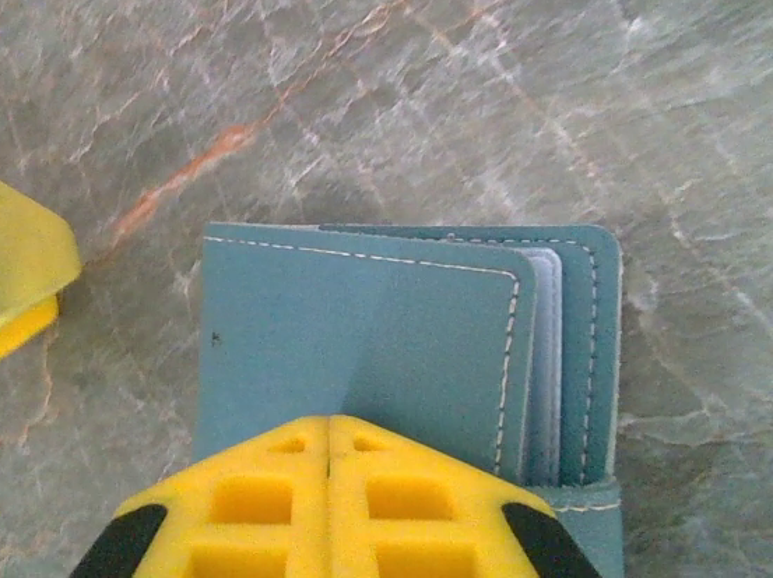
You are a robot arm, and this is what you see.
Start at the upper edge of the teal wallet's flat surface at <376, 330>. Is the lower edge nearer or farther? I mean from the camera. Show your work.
Normal (right, down, forward): [-0.50, 0.07, -0.86]
Result: Farther.

